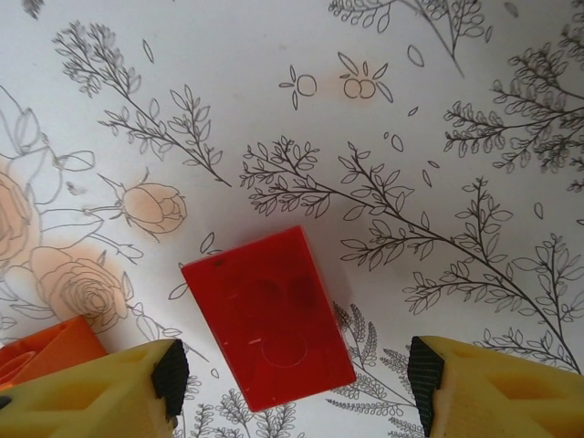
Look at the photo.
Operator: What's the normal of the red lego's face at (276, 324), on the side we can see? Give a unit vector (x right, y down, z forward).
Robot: (0.02, 0.24, -0.97)
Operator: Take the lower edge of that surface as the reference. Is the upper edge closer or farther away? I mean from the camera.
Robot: Closer
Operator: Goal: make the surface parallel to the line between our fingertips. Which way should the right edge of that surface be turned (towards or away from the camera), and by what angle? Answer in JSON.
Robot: {"turn": "towards", "degrees": 1}
